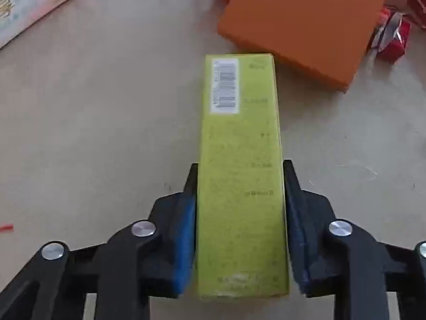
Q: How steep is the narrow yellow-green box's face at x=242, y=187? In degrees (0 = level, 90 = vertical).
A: 3 deg.
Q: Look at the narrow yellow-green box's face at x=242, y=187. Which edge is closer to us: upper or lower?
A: Lower.
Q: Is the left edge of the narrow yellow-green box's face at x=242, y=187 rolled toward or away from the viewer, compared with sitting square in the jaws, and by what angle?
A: 4 deg away.
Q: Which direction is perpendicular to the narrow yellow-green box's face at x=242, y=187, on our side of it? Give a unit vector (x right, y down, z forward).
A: x=-0.14, y=-0.36, z=-0.92
